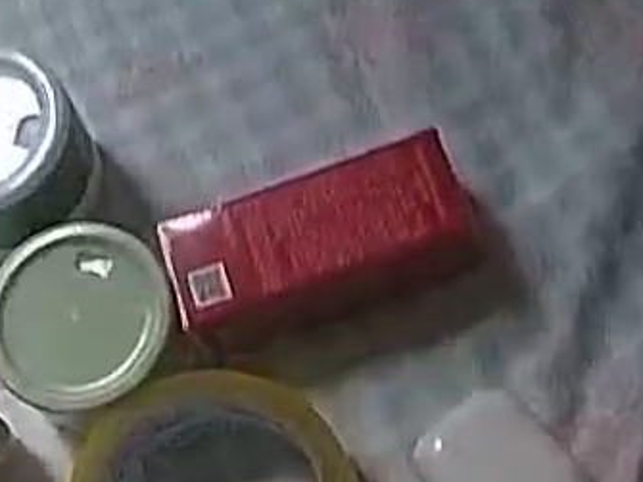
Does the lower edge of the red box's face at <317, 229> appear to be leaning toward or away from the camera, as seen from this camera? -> Toward
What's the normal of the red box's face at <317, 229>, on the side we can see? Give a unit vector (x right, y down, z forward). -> x=-0.14, y=-0.31, z=-0.94
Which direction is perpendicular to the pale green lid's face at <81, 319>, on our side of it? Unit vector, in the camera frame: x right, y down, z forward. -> x=-0.10, y=-0.37, z=-0.92
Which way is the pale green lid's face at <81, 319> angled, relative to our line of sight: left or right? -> Left
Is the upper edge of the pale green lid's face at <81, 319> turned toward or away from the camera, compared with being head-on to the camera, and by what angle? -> 19 deg away
